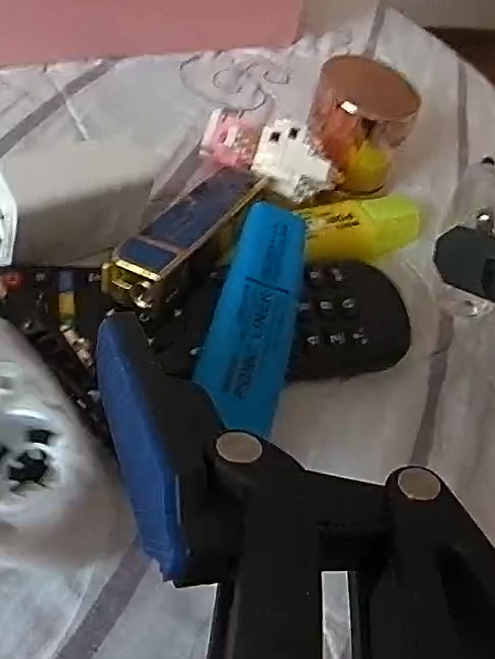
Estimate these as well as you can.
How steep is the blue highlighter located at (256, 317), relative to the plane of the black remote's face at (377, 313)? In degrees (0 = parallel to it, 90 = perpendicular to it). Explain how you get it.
Ends: lower (225, 428); upper (281, 204)
Axis, upper to lower (right, down, forward): [-0.21, 0.85, -0.49]
Other normal: [0.30, -0.55, -0.78]
Result: 9 degrees.
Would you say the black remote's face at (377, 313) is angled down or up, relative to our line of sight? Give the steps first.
Normal (right, down, forward): [0.30, -0.55, -0.78]
Result: Up.
